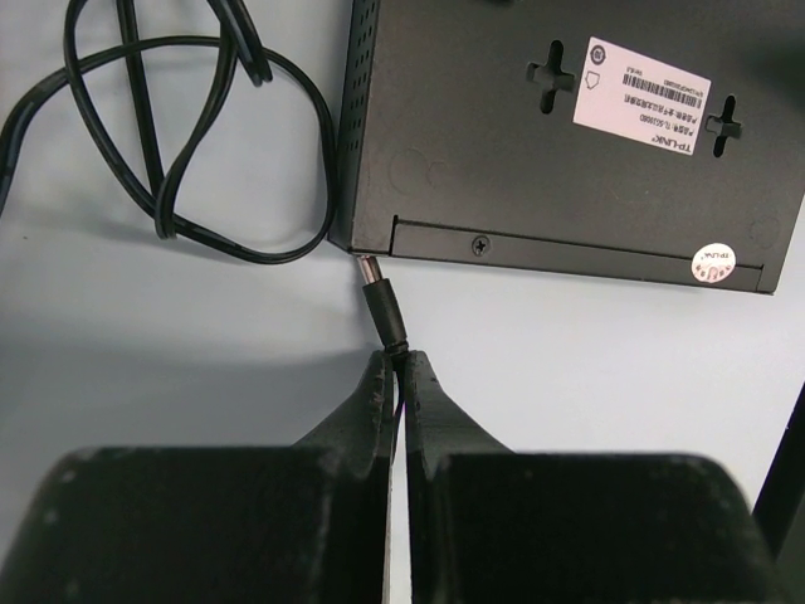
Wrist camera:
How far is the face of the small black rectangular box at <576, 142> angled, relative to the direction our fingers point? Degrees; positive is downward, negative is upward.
-36
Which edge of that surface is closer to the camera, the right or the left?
the left edge
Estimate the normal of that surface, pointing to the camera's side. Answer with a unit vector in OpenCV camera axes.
x=0.35, y=0.22, z=-0.91
